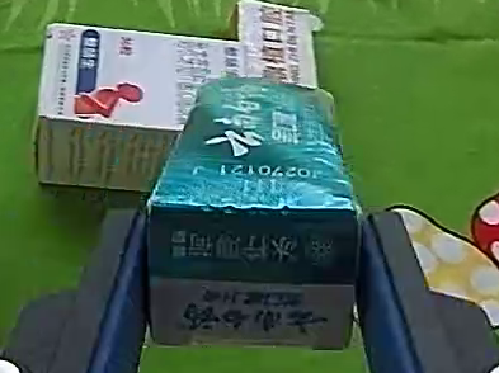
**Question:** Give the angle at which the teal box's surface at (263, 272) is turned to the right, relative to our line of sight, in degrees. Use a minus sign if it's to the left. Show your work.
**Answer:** Normal (right, down, forward): x=0.01, y=0.39, z=-0.92
Result: 2

